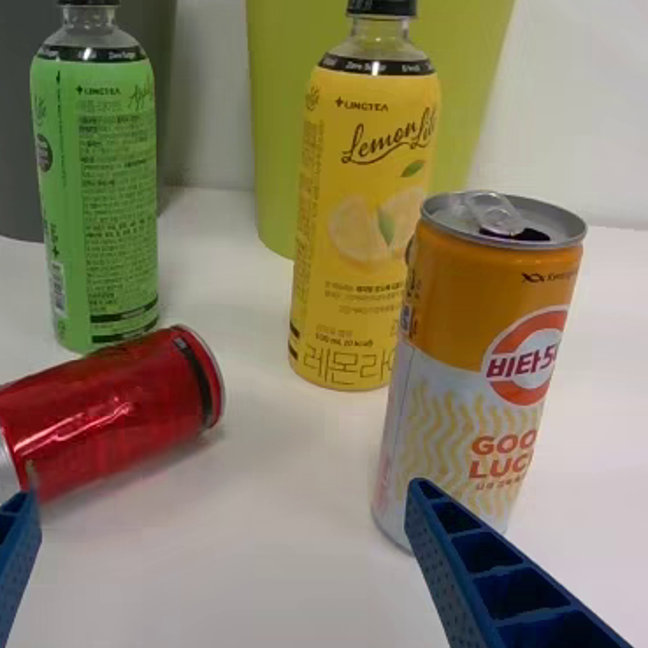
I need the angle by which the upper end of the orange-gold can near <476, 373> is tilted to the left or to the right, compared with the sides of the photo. 8° right
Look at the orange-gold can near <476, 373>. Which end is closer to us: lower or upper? upper
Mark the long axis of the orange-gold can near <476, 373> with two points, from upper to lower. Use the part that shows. <499, 192> and <450, 558>
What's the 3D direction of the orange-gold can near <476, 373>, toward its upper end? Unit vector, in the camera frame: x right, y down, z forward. (0.02, -0.89, -0.45)
